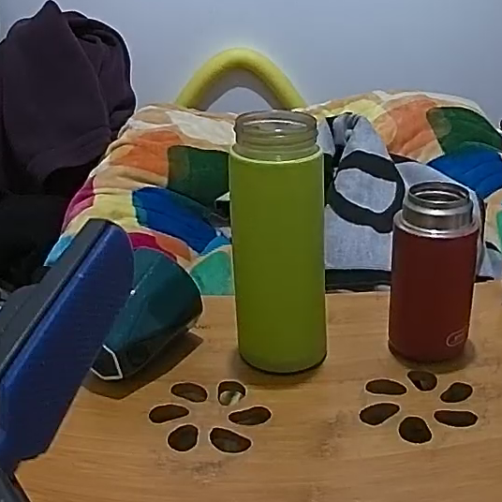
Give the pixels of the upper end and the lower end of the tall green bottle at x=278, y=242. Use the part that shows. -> x=278, y=111 and x=281, y=373
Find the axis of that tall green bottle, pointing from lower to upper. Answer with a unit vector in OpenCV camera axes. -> x=-0.02, y=-0.90, z=-0.44
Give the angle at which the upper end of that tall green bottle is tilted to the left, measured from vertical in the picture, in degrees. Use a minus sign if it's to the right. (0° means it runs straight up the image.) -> 1
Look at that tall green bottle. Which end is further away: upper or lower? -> lower
